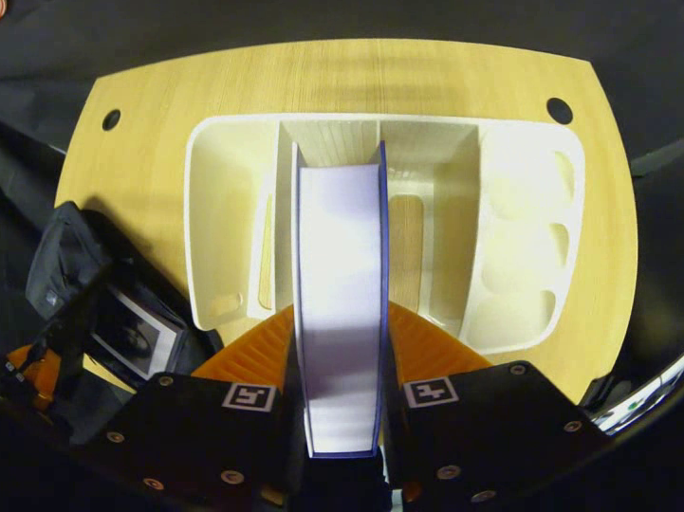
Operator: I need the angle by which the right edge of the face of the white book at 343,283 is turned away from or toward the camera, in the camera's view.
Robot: Toward the camera by 3°.
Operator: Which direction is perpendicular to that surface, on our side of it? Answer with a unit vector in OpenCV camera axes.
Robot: x=-0.07, y=-0.01, z=-1.00
